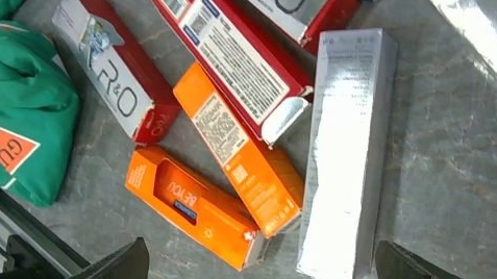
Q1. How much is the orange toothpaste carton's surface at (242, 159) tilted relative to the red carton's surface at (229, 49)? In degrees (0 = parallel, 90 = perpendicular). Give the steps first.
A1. Normal (right, down, forward): (-0.57, -0.07, -0.82)
Other normal: (-0.56, -0.07, -0.83)
Result: 1°.

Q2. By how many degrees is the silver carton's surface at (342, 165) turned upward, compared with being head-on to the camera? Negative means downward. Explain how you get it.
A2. Normal (right, down, forward): (-0.58, -0.06, -0.81)
Result: 1

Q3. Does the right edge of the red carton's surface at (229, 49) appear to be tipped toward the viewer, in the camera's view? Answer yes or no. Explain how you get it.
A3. Normal (right, down, forward): (-0.56, -0.07, -0.83)
Result: Yes.

